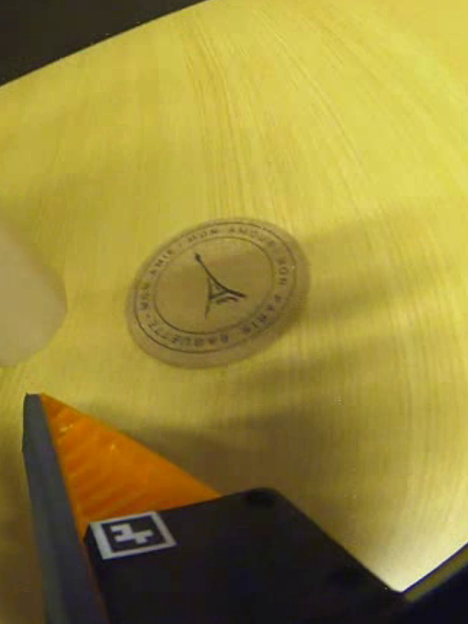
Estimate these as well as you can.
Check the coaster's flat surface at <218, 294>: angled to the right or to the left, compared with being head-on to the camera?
to the left

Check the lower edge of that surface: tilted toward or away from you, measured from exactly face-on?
toward me

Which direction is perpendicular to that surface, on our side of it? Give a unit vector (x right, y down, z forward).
x=-0.21, y=-0.52, z=-0.83

